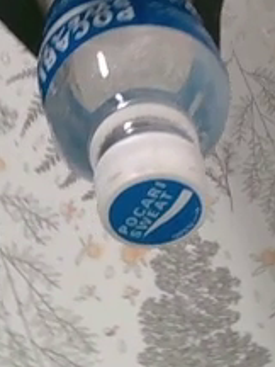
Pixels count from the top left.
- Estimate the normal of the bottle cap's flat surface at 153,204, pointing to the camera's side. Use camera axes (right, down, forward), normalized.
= x=0.10, y=0.62, z=-0.77
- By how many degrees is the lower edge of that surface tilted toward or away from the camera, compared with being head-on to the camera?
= 41° away from the camera
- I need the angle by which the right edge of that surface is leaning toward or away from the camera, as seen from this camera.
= 9° away from the camera
